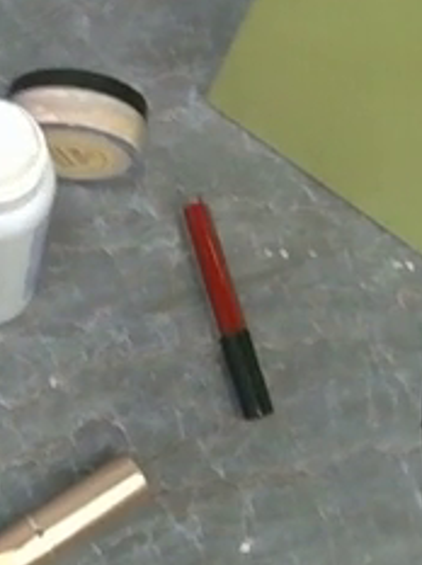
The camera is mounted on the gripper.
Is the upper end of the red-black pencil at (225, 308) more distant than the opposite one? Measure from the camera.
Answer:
yes
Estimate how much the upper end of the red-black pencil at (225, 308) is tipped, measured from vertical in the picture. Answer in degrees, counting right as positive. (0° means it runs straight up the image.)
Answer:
-17
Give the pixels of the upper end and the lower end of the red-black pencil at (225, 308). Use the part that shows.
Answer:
(192, 200) and (259, 417)
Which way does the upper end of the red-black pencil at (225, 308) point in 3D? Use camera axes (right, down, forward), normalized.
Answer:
(-0.29, -0.94, 0.20)
